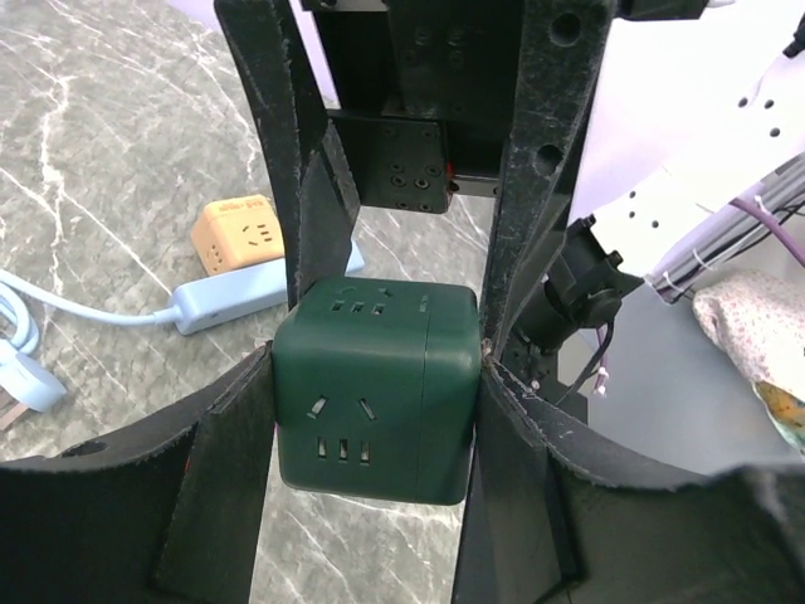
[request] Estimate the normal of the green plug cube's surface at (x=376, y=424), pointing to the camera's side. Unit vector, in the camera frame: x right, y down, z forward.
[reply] (-0.10, 0.26, -0.96)
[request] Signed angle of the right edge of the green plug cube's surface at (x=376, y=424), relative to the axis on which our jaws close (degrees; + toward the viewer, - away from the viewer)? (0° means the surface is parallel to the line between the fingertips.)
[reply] 5
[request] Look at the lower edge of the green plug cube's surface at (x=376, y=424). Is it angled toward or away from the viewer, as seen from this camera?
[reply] away
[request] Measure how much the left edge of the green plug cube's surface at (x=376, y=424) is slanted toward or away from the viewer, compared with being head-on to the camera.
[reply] 9° away
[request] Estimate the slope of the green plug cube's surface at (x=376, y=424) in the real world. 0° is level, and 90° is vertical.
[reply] 63°
